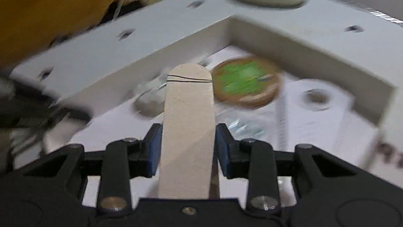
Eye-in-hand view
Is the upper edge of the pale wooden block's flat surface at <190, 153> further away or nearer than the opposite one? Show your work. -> Normal (right, down, forward): [-0.03, -0.58, -0.81]
Result: Further away.
